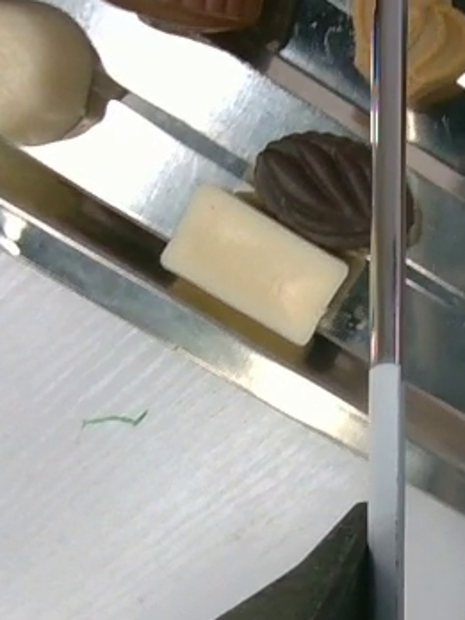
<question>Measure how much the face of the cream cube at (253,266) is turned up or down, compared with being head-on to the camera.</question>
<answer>6° down</answer>
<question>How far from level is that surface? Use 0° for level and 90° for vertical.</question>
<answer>2°</answer>
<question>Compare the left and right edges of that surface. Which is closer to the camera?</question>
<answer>the right edge</answer>
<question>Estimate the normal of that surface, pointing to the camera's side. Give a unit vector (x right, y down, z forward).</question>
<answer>[-0.30, 0.15, -0.94]</answer>
